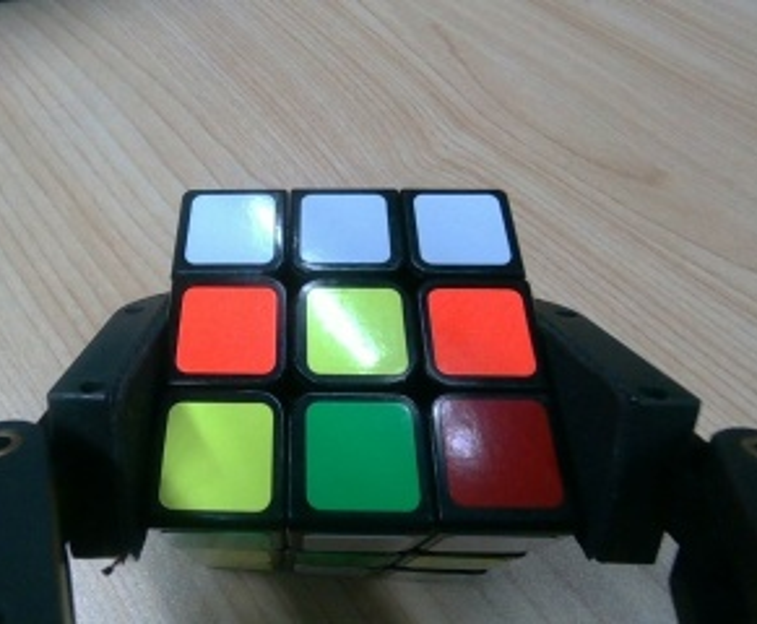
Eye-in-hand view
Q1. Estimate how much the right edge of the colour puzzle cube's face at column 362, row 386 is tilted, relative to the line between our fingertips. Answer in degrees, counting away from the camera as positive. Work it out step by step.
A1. Normal (right, down, forward): x=0.10, y=-0.47, z=-0.87
Line between the fingertips: x=0.99, y=0.01, z=0.17
Result: -3

